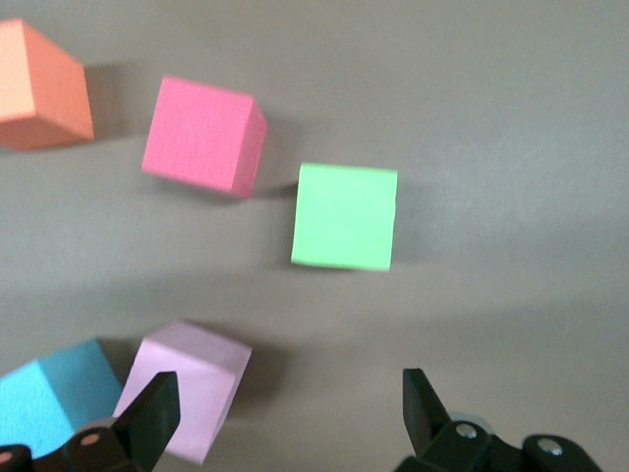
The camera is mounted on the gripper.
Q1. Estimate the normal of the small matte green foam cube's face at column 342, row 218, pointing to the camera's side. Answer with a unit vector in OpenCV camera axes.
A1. [-0.03, -0.01, -1.00]

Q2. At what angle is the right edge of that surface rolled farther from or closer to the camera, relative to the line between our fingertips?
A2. 2 degrees closer

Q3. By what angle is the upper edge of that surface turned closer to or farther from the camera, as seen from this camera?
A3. 3 degrees farther

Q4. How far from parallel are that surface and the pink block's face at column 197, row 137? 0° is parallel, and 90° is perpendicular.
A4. 1 degree

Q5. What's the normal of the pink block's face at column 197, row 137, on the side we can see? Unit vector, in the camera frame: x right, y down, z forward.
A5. [-0.01, -0.01, -1.00]

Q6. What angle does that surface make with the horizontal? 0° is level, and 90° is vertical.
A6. 1 degree

